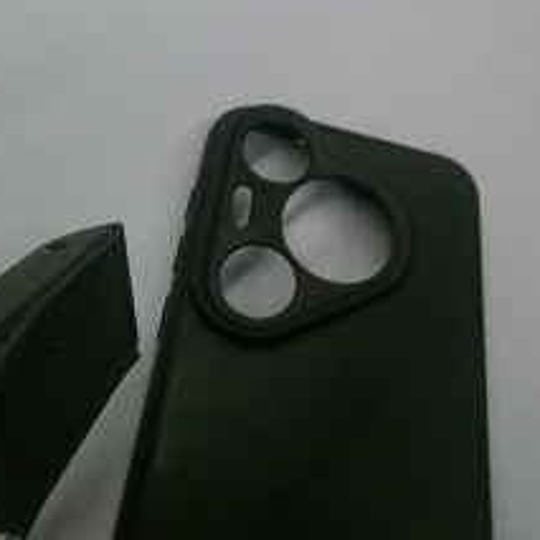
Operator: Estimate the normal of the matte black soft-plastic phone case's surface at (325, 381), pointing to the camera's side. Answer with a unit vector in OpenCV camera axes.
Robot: x=0.21, y=-0.34, z=-0.92
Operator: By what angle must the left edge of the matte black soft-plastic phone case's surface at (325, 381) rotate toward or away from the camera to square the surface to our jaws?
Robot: turn it 19° away from the camera
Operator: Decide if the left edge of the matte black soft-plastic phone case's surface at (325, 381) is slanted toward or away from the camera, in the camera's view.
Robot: toward
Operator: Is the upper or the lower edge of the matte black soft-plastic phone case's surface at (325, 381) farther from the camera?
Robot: upper
